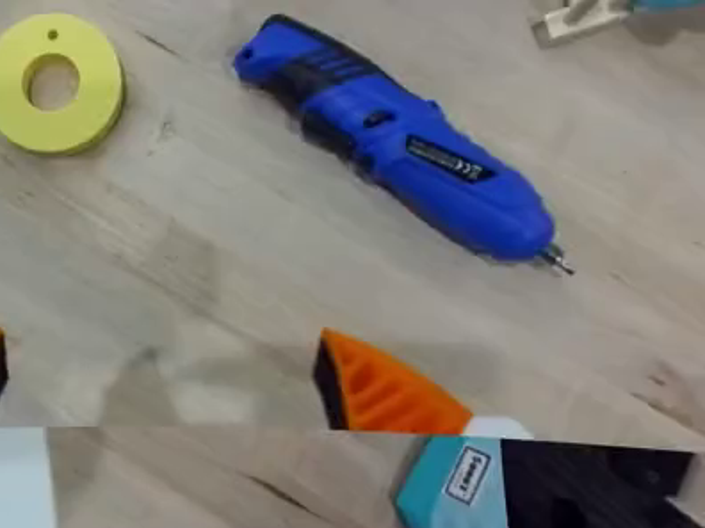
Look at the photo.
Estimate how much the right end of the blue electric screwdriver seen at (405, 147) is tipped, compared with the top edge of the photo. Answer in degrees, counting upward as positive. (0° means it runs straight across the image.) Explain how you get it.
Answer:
Ends: right (571, 273); left (252, 31)
Result: -37
